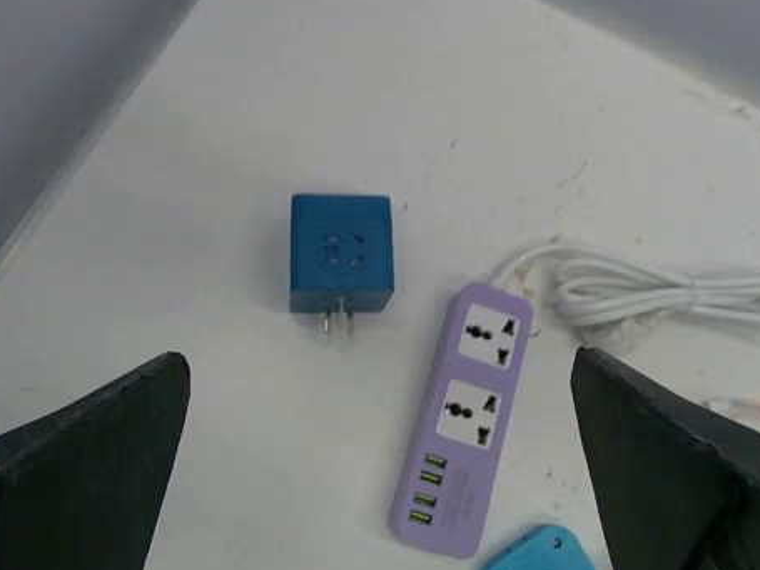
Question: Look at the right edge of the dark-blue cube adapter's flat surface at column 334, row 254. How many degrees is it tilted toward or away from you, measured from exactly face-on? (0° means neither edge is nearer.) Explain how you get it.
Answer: Normal (right, down, forward): x=0.12, y=-0.16, z=-0.98
Result: 3° away.

